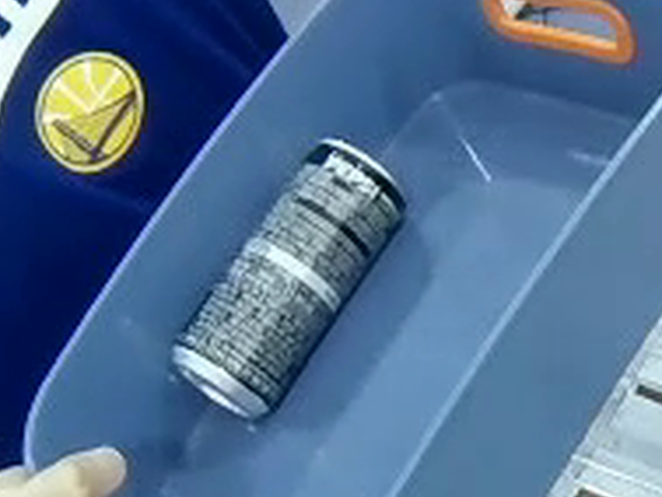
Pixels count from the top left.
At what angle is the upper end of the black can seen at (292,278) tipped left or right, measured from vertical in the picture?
Right by 35°
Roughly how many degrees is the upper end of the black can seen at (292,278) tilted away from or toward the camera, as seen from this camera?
Away from the camera by 10°
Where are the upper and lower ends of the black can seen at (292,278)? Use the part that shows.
(376,161) and (212,399)
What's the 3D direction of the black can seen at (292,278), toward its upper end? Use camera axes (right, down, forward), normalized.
[0.56, -0.80, 0.20]
